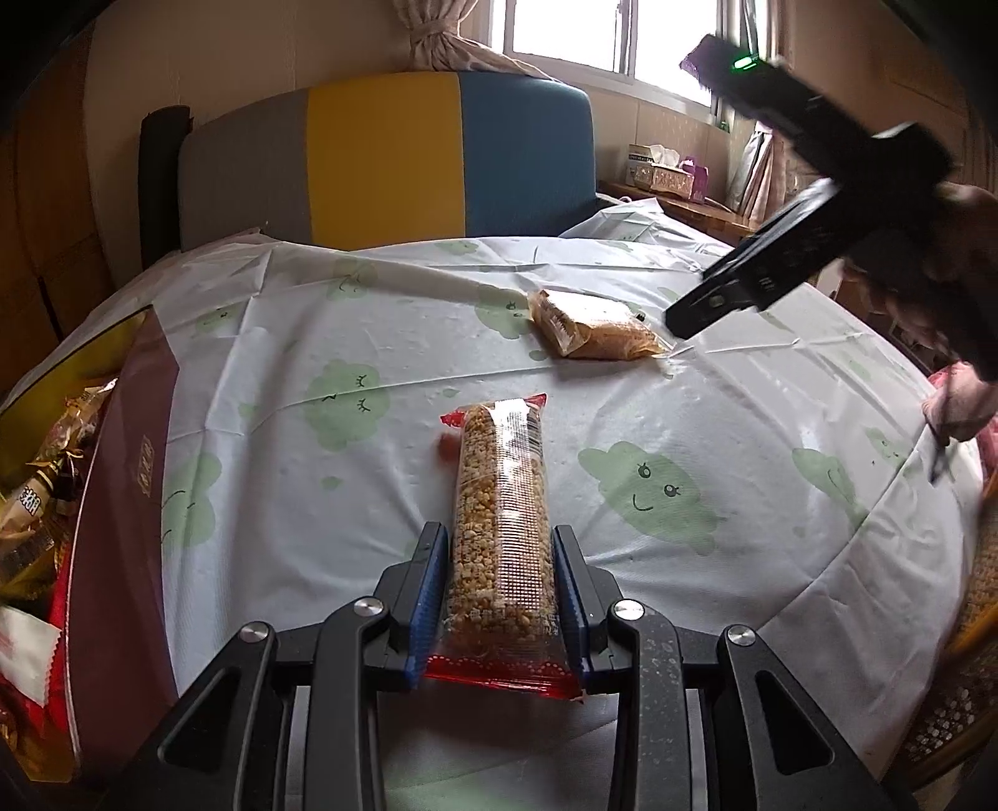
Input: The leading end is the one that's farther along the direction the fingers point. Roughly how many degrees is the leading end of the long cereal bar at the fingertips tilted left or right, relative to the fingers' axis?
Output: right by 1°
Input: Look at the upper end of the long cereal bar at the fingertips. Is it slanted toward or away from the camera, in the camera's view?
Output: away
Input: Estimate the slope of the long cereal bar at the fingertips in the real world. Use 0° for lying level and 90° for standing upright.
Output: 1°
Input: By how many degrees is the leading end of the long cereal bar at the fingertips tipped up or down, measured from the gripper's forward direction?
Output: up by 27°
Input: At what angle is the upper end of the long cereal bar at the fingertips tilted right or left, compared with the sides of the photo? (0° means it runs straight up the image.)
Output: 0°
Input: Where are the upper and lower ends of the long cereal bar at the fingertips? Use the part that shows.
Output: (500,400) and (501,642)
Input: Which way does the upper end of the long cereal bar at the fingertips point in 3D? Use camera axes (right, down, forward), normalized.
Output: (0.00, -0.62, 0.79)
